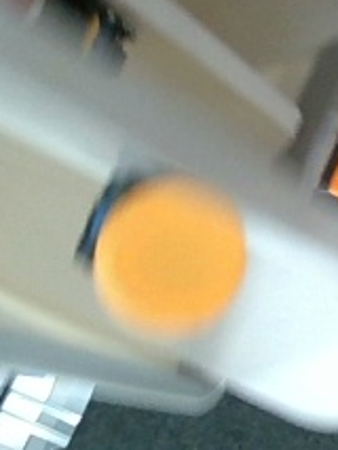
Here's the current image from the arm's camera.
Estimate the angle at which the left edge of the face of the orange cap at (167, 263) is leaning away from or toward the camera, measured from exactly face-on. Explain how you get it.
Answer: Normal (right, down, forward): [0.11, 0.14, -0.98]
Result: 6° toward.
